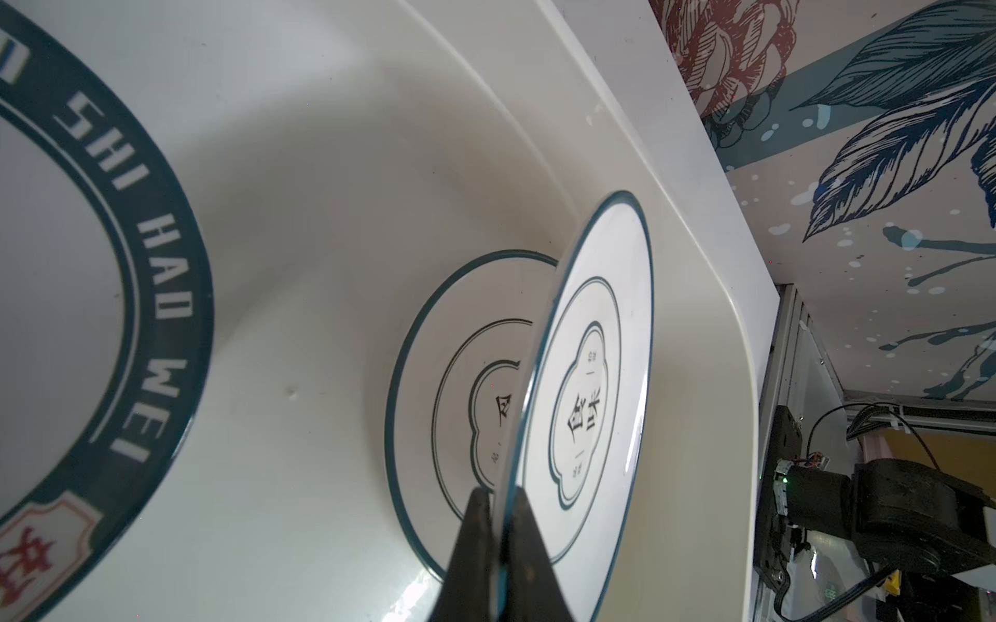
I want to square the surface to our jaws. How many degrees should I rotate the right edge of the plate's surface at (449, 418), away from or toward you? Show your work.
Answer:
Normal (right, down, forward): x=0.51, y=-0.11, z=-0.85
Line between the fingertips: x=1.00, y=0.00, z=0.02
Result: turn it 29 deg toward me
